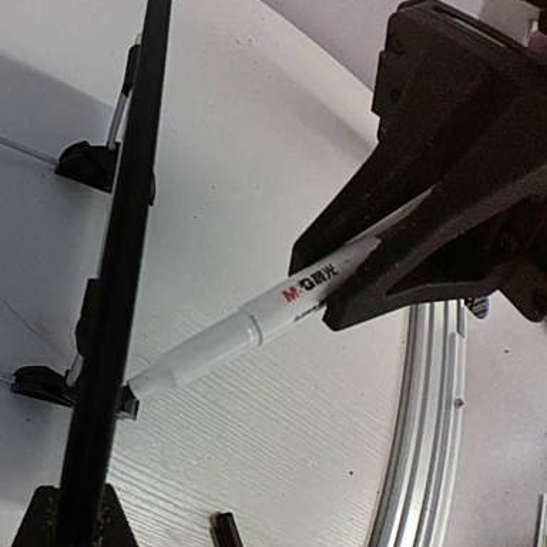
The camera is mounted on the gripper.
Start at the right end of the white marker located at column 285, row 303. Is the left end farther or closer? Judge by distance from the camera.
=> Closer
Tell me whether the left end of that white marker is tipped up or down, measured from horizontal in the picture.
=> Down
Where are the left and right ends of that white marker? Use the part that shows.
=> column 133, row 397 and column 430, row 196
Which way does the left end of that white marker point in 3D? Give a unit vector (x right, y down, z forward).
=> x=-0.77, y=0.48, z=-0.41
